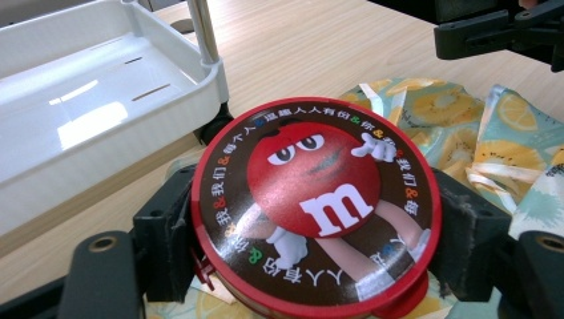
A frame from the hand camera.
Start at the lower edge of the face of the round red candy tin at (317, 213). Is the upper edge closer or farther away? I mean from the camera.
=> Farther away
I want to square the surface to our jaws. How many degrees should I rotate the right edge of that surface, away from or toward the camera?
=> Turn it away from the camera by 1°
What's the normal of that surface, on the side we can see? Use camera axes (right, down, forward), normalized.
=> x=-0.02, y=-0.57, z=-0.82
